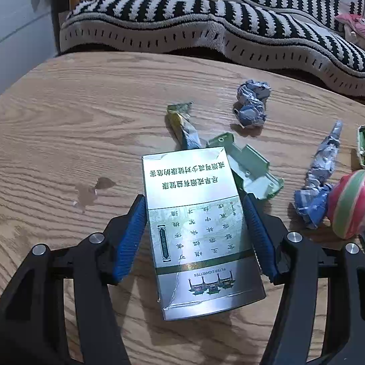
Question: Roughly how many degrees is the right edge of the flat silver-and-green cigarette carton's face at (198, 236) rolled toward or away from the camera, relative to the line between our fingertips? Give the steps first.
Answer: Normal (right, down, forward): x=0.02, y=-0.44, z=-0.90
Line between the fingertips: x=1.00, y=0.01, z=-0.04
Result: 3° away from the camera

